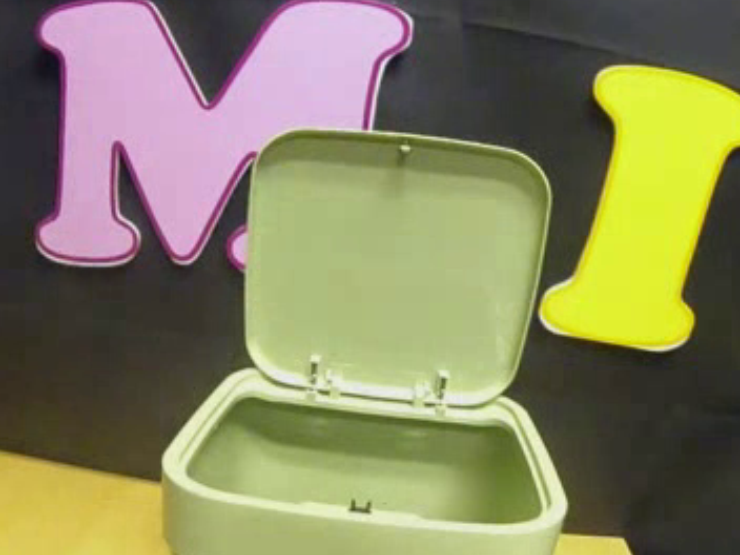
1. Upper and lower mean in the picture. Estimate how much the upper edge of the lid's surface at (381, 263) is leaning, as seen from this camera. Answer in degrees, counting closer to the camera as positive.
15
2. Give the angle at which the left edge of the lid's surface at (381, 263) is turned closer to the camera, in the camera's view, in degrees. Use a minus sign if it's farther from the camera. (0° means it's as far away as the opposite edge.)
-4
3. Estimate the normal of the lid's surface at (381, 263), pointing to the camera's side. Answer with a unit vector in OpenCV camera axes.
x=-0.08, y=0.27, z=-0.96
